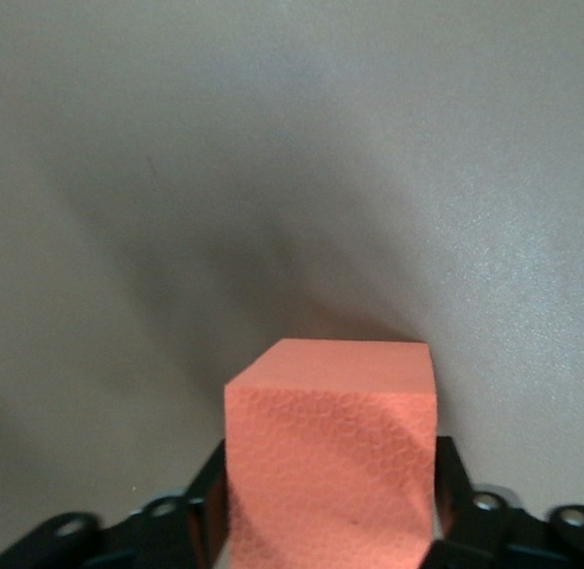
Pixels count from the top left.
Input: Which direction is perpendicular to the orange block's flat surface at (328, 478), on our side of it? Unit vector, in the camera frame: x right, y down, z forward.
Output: x=-0.21, y=0.07, z=-0.98
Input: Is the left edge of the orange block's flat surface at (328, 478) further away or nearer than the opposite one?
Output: Further away.
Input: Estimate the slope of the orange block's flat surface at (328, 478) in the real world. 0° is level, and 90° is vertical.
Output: 2°.
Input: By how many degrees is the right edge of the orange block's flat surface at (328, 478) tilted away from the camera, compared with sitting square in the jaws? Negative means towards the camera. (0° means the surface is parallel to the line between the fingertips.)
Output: -3
